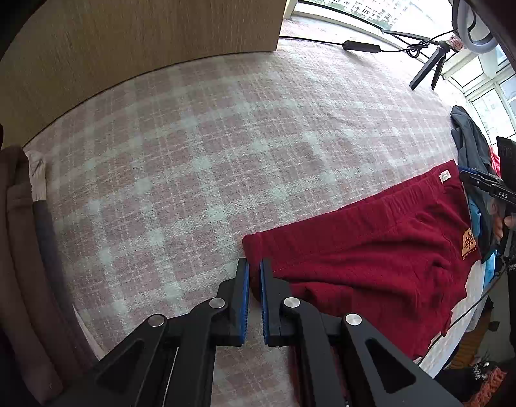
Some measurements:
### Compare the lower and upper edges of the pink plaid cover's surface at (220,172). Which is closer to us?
Lower.

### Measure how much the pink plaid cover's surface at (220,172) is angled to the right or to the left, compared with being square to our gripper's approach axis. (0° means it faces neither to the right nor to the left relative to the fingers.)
11 degrees right.

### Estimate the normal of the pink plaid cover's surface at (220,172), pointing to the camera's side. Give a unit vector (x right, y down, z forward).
(0.20, -0.22, -0.96)

